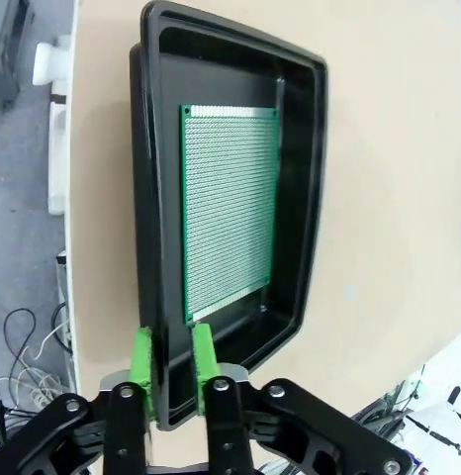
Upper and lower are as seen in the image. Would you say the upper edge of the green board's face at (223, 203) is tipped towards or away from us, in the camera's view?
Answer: Towards.
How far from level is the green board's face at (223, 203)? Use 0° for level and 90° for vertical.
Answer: 15°.
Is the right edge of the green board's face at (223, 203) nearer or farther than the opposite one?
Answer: Farther.
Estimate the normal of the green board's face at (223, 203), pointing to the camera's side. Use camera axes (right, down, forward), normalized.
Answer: x=0.74, y=0.24, z=-0.63
